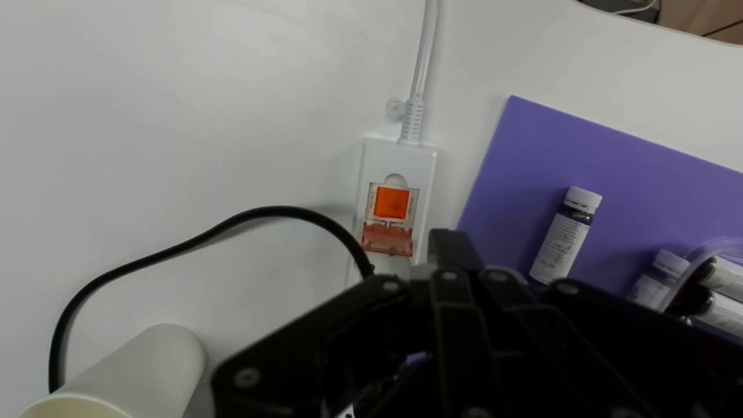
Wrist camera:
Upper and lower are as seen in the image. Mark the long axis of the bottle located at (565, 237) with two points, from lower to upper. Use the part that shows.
(543, 283) and (587, 190)
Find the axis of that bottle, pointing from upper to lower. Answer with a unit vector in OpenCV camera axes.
(-0.32, 0.92, 0.22)
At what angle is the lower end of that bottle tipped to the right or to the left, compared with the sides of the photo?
25° left.
